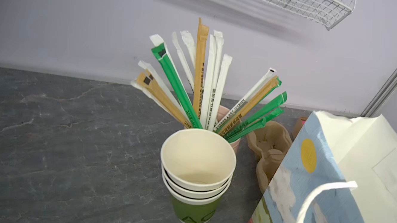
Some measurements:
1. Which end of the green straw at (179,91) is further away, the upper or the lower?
Lower
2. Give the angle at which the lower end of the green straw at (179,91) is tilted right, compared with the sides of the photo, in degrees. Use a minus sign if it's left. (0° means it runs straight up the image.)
26
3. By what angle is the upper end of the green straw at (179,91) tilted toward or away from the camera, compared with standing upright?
Away by 2 deg
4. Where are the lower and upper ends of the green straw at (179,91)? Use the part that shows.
(199,130) and (156,44)
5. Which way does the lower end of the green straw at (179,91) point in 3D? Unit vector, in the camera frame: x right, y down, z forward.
(0.31, 0.74, 0.60)
